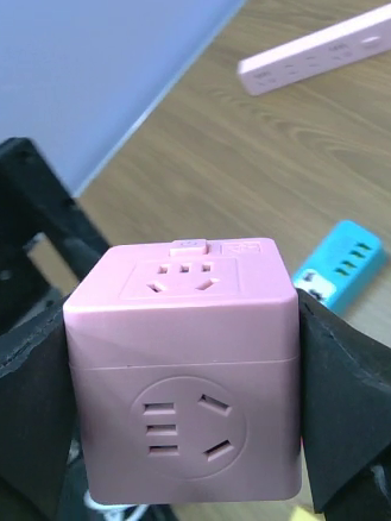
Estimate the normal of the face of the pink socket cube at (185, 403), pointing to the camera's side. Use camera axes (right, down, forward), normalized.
[-0.07, 0.28, -0.96]
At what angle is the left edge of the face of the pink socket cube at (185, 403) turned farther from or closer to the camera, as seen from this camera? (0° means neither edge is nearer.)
6° farther from the camera
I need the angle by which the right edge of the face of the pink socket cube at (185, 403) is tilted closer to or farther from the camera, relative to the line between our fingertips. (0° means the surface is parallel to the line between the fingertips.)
2° closer to the camera
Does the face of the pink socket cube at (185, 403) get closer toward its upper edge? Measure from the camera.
yes
